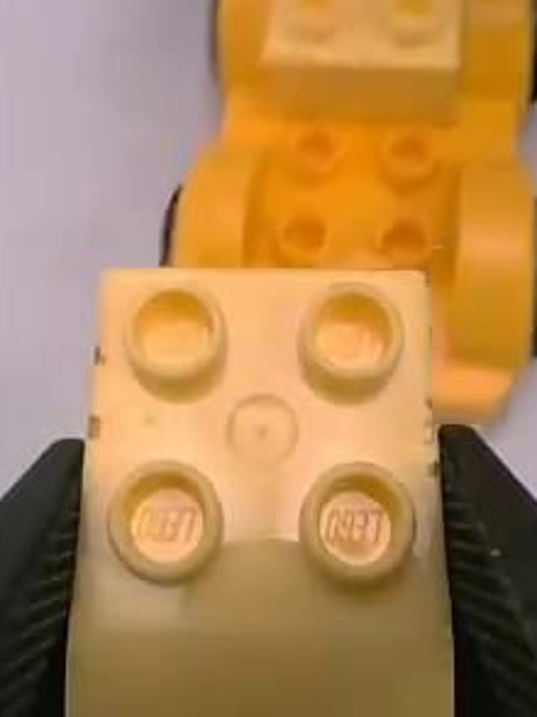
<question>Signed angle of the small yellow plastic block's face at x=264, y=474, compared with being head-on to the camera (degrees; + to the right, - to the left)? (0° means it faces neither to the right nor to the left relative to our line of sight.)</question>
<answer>-1</answer>
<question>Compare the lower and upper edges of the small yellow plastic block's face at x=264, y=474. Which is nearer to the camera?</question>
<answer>the lower edge</answer>
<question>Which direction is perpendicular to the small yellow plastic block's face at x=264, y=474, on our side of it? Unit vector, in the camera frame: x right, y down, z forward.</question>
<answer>x=-0.01, y=-0.27, z=-0.96</answer>
